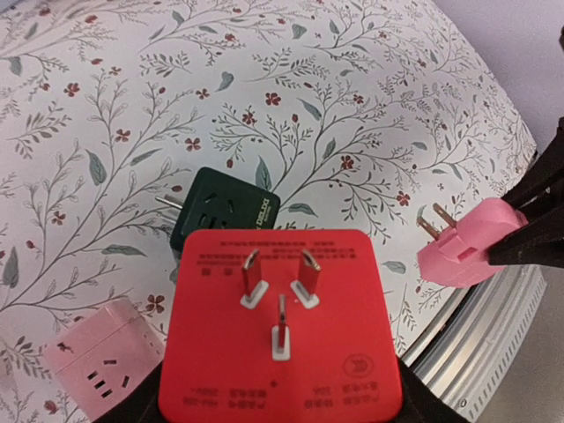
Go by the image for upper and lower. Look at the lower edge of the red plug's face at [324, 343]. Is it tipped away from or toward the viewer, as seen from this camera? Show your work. Normal (right, down, forward): [0.04, -0.67, -0.75]
Result: Toward.
